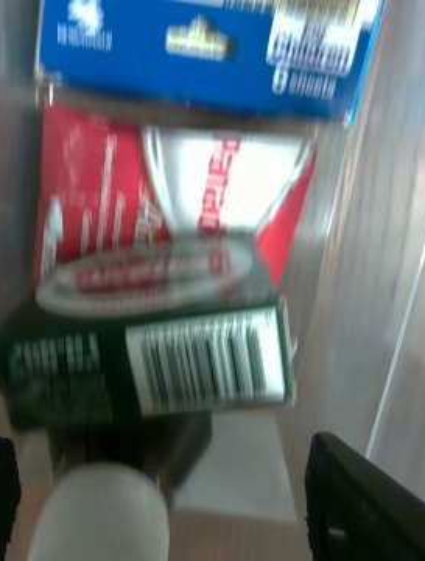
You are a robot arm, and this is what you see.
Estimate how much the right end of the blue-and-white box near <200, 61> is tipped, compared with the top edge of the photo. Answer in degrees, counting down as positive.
4
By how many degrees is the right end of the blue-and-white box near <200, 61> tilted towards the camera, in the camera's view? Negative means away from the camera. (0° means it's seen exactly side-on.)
0
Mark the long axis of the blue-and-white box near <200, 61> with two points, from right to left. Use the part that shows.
<369, 72> and <37, 51>
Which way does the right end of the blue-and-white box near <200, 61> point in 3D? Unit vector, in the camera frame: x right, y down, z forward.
[0.99, 0.09, 0.07]
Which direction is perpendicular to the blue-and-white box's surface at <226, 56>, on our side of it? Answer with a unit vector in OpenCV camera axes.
[0.05, 0.25, -0.97]
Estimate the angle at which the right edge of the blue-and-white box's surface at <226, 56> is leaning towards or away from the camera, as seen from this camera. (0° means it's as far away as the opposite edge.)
4° away
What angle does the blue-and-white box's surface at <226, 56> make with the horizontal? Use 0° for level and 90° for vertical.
1°
